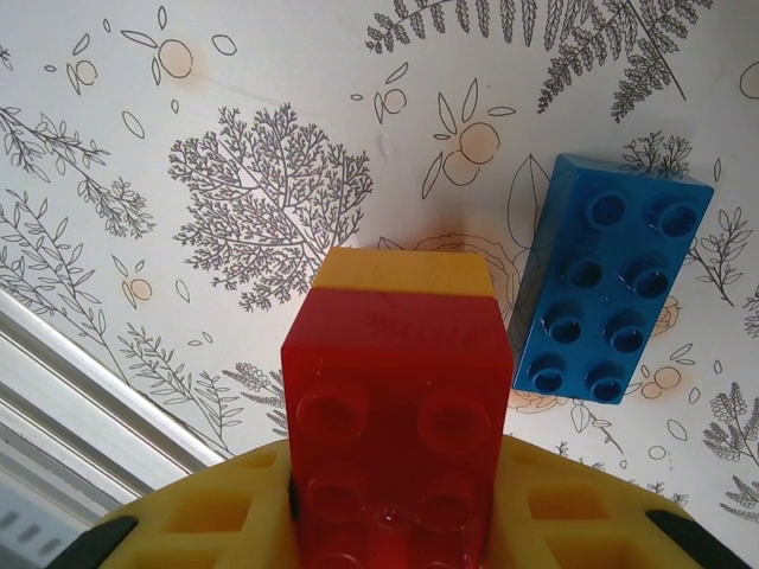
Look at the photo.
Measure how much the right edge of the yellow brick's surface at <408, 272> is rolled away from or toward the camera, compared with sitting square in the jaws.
2° away
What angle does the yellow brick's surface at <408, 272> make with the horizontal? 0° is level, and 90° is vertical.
90°
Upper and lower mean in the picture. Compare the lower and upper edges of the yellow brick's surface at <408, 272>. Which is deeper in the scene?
upper
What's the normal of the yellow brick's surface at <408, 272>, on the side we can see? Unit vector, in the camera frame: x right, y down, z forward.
x=0.02, y=-0.90, z=-0.43
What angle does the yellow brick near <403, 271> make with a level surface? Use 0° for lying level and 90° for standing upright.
4°
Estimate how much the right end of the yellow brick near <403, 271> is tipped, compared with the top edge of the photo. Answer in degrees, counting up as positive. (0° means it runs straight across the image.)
-2
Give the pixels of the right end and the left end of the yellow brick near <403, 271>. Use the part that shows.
<494, 274> and <312, 268>
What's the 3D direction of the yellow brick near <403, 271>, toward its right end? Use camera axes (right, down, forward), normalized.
x=1.00, y=0.03, z=-0.02
